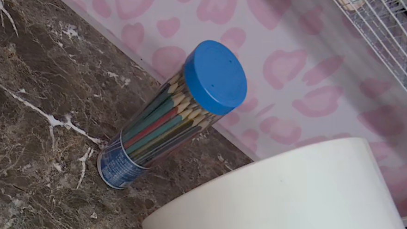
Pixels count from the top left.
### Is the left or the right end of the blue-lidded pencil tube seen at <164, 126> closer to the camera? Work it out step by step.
Ends: left <102, 179>; right <239, 61>
Axis, right to left (right, down, forward): x=-0.70, y=0.50, z=0.52
Result: Right

